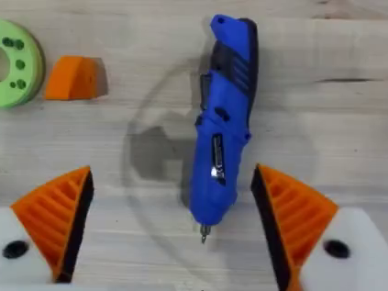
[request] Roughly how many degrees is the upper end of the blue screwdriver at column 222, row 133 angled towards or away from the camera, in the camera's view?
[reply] 3 degrees towards the camera
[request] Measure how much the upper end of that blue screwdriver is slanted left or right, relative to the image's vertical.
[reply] 10 degrees right
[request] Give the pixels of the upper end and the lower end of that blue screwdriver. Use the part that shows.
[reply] column 243, row 17 and column 202, row 242
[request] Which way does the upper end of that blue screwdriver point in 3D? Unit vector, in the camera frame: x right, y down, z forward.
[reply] x=0.16, y=-0.98, z=-0.10
